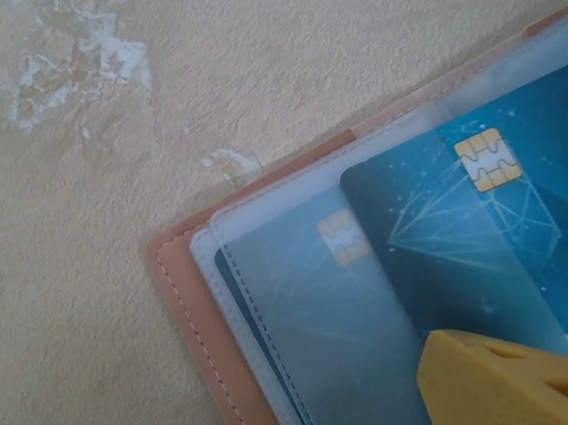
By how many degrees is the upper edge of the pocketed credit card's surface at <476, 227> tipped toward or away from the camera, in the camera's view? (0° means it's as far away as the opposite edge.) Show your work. Normal (right, down, forward): x=-0.04, y=-0.03, z=-1.00
Result: 0°
